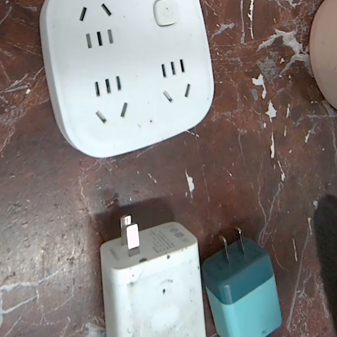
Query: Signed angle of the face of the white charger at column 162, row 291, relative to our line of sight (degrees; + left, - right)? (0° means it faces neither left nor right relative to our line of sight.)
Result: -29
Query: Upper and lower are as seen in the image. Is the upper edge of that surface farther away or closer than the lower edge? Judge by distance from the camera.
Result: Closer.
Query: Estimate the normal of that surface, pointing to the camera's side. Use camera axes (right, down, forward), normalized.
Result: x=0.45, y=0.24, z=-0.86
